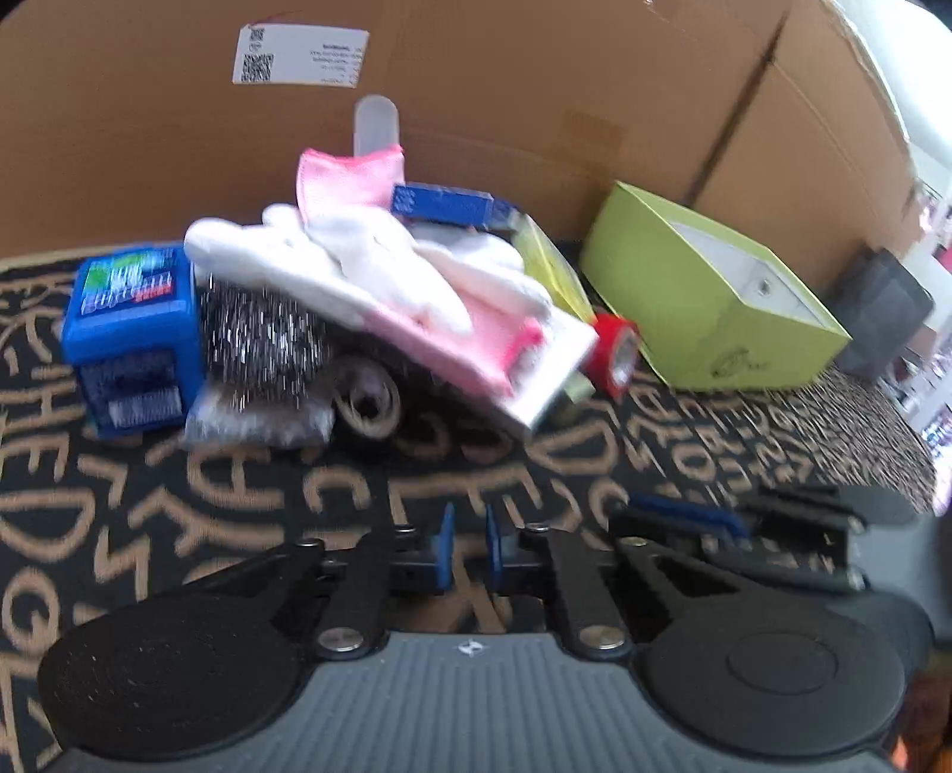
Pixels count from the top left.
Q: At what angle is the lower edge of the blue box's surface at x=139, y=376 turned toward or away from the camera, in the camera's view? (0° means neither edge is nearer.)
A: 43° away from the camera
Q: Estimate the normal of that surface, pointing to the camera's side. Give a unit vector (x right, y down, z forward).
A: (0.42, 0.70, -0.59)
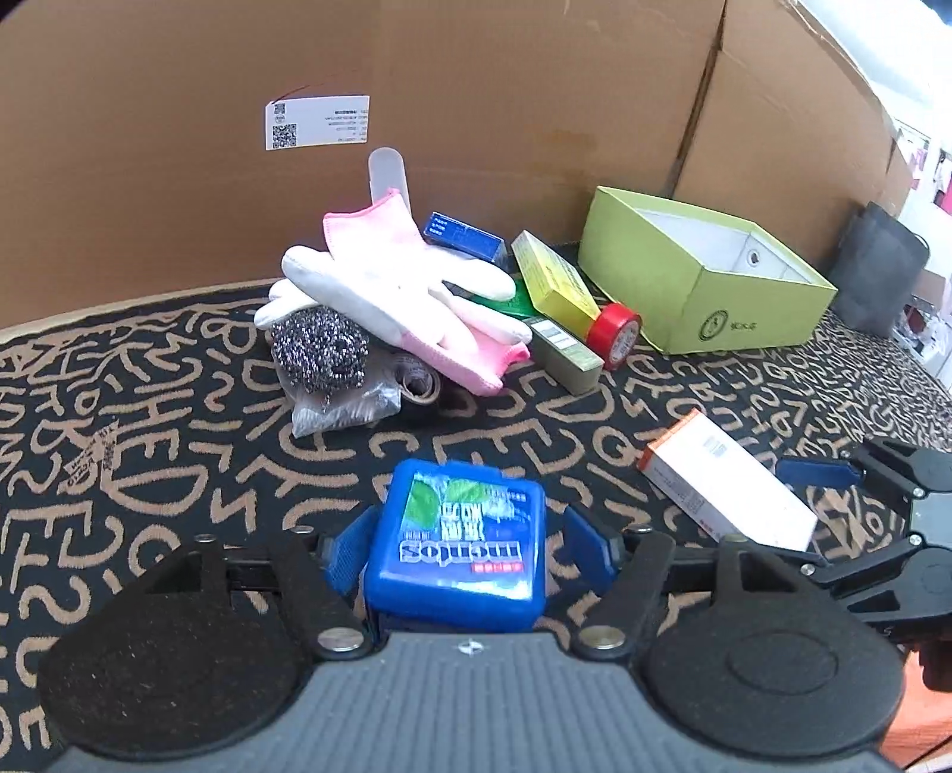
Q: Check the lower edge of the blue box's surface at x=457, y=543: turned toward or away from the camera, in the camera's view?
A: Toward the camera
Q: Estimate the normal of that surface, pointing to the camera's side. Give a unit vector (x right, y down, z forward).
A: (0.09, -0.80, -0.60)
